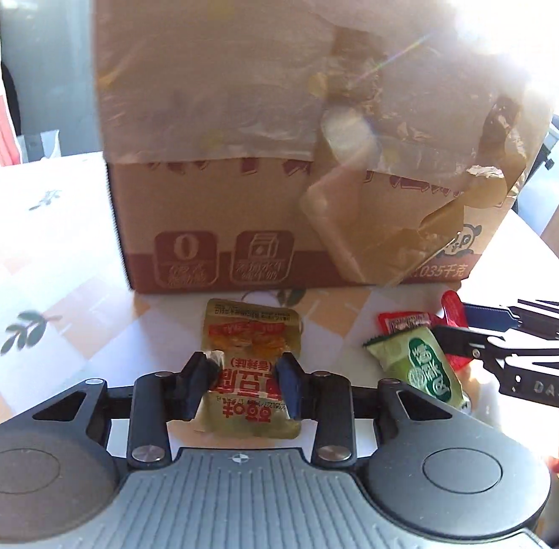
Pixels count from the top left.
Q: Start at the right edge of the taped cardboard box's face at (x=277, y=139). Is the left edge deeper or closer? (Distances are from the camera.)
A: Closer.
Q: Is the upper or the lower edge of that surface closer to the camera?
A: Upper.
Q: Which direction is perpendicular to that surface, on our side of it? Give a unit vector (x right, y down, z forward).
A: [0.20, 0.70, -0.68]
